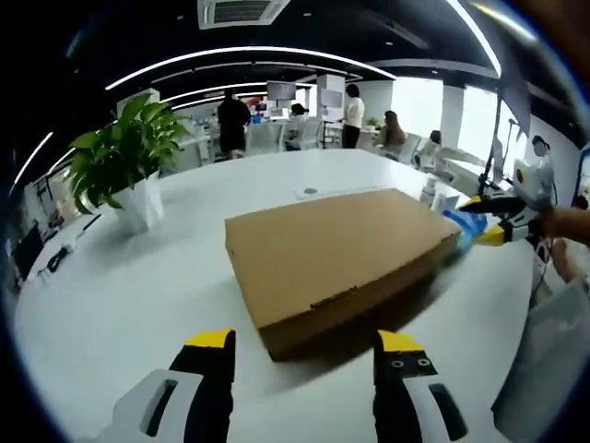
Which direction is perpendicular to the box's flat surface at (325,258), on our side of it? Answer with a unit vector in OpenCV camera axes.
x=-0.03, y=-0.85, z=-0.53
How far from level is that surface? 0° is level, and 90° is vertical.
1 degree
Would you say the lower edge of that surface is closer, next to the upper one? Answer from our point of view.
Yep
